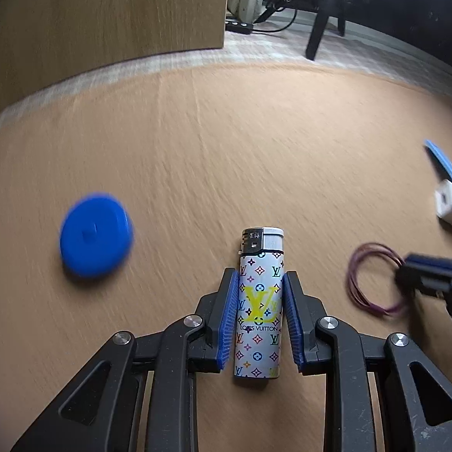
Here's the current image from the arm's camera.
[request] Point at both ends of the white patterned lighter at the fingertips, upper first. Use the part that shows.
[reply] (264,227) and (254,377)
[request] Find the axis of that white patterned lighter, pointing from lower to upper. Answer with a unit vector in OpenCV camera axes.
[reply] (0.12, -0.94, 0.33)
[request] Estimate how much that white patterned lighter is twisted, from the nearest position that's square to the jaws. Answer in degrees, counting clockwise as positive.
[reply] 5
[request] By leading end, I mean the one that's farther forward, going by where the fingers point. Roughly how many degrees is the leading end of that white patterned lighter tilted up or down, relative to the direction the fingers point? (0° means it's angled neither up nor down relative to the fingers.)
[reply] up by 51 degrees
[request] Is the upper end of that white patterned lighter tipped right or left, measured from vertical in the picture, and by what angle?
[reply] right by 4 degrees
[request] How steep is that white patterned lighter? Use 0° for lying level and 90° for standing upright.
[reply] 3 degrees
